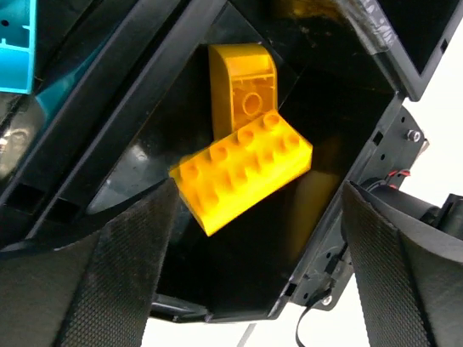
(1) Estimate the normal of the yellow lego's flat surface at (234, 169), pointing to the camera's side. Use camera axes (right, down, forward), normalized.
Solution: (0.01, -0.26, -0.97)
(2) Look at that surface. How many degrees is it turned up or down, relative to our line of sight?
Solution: 16 degrees up
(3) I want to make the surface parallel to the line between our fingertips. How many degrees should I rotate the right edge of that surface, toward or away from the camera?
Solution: Turn it 7 degrees toward the camera
